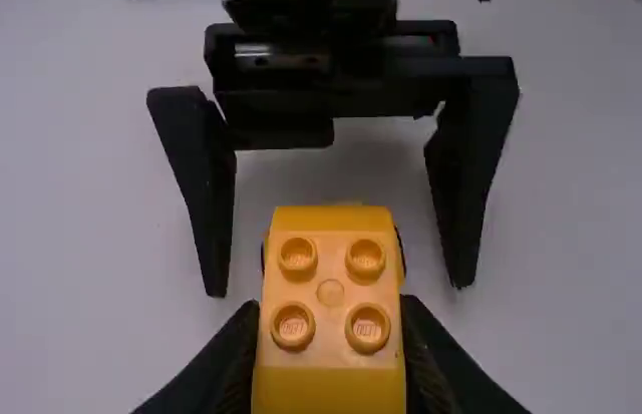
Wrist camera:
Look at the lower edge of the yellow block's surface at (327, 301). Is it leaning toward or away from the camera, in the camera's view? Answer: Toward
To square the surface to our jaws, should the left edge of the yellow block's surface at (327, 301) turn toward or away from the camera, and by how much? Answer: Turn it 2 degrees toward the camera
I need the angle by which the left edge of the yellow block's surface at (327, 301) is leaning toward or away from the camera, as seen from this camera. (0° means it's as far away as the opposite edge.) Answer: 2 degrees away
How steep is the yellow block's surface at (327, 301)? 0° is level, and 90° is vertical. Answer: 7 degrees
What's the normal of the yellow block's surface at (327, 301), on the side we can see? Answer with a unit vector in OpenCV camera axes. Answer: [-0.05, -0.50, -0.87]
